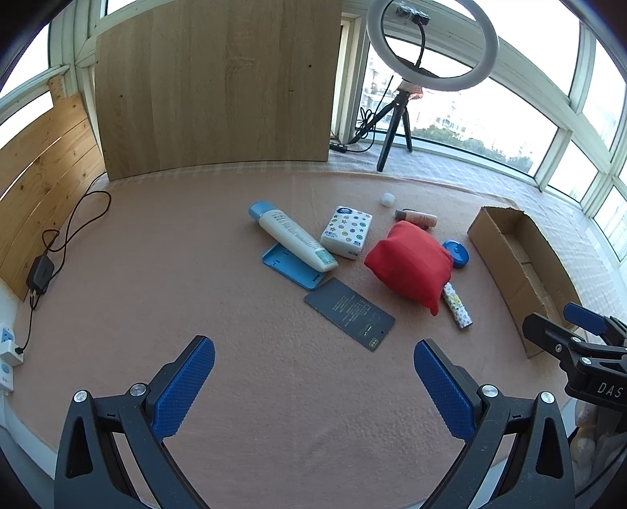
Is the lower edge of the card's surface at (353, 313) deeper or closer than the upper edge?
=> closer
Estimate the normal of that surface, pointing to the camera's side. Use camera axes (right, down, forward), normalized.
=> (0.07, -0.64, -0.76)
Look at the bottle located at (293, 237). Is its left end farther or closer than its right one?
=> farther
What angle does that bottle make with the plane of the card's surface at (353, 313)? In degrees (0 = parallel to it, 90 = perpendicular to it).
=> 1°
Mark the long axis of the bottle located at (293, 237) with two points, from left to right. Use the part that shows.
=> (253, 203) and (333, 271)
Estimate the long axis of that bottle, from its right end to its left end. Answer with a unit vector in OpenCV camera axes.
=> (-0.69, -0.60, 0.41)
